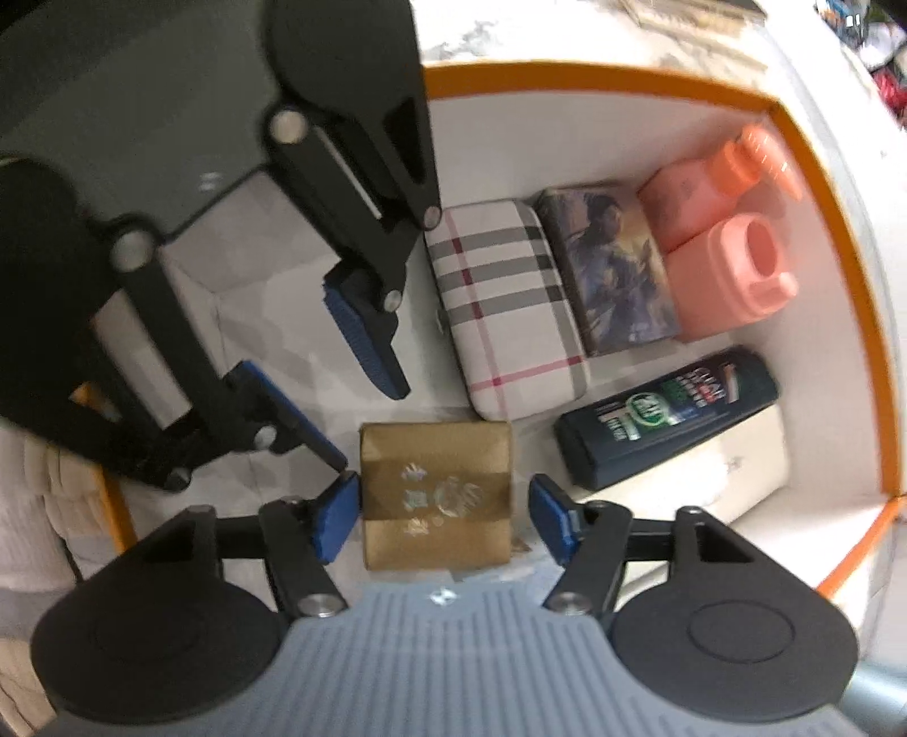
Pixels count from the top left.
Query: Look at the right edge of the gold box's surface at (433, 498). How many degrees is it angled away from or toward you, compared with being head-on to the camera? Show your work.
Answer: Normal (right, down, forward): [0.05, -0.13, -0.99]
Result: 0 degrees.
